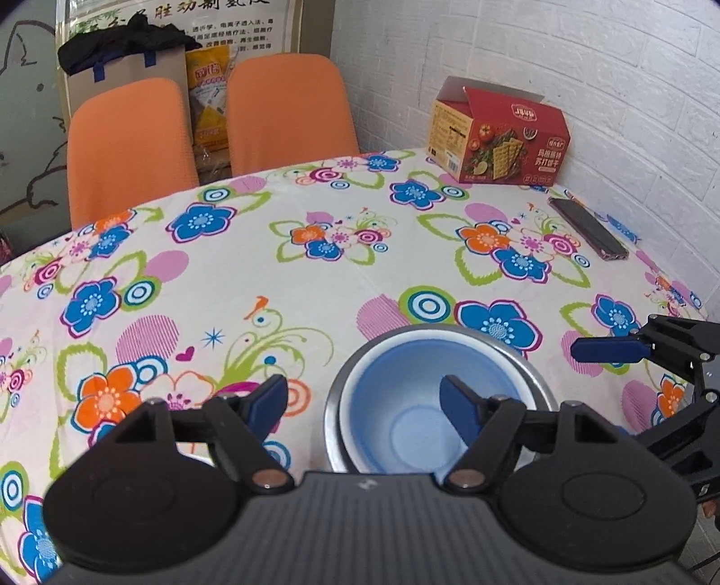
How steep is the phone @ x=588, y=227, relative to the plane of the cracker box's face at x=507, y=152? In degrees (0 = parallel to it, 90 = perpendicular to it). 87 deg
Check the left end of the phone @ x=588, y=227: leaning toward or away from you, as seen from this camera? away
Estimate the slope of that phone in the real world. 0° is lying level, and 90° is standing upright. 0 deg
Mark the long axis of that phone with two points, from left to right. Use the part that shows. x=552, y=194 and x=622, y=263
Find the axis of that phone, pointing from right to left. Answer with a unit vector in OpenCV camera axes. x=-0.22, y=-0.69, z=0.69
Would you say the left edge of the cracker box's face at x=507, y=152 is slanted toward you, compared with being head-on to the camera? yes
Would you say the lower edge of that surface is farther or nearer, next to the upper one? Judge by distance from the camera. farther
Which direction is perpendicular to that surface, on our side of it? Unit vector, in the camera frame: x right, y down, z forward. x=0.27, y=0.68, z=-0.68
